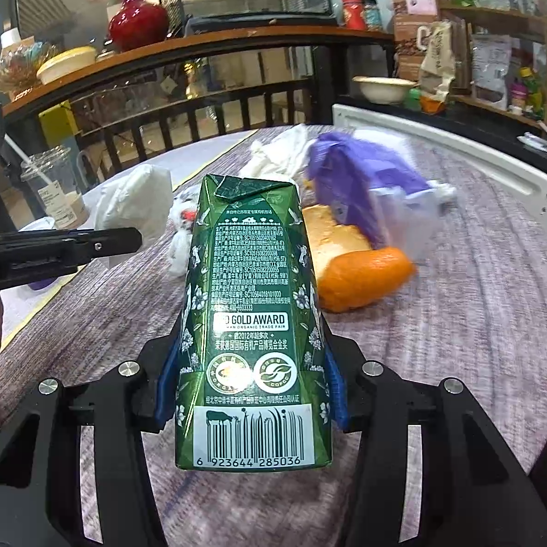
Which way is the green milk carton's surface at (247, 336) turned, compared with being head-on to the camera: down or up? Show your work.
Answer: Normal (right, down, forward): (0.02, -0.51, -0.86)
Result: up
